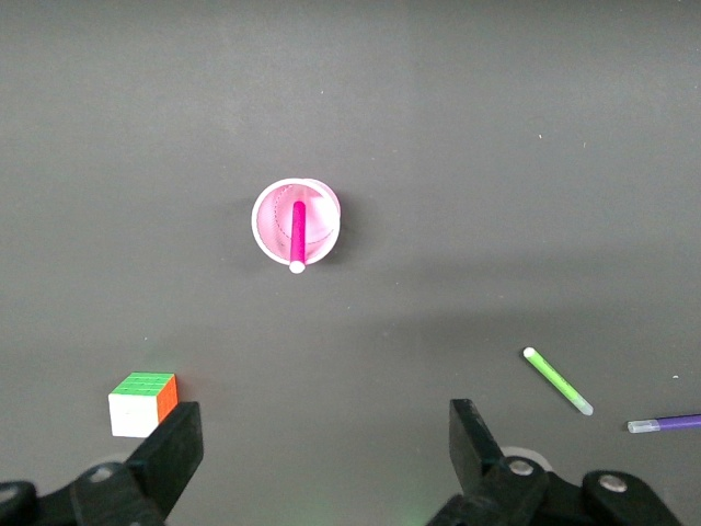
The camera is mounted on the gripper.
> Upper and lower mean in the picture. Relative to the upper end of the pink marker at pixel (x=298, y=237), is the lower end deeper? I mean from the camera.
no
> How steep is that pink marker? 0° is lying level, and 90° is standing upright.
52 deg
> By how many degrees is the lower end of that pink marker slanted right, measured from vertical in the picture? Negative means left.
-2
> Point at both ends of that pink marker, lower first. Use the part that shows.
(x=297, y=273) and (x=299, y=201)
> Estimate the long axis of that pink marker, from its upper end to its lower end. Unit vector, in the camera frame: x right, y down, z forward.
[0.06, 0.77, -0.63]
